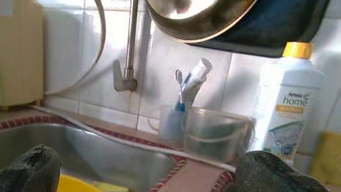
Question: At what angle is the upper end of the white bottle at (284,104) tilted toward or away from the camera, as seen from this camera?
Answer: 3 degrees toward

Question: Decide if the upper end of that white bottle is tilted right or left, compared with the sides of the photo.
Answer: Right

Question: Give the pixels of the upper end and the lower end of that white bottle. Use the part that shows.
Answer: (295,42) and (273,161)

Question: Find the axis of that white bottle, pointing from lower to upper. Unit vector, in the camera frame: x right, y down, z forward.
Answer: (0.08, -1.00, -0.05)

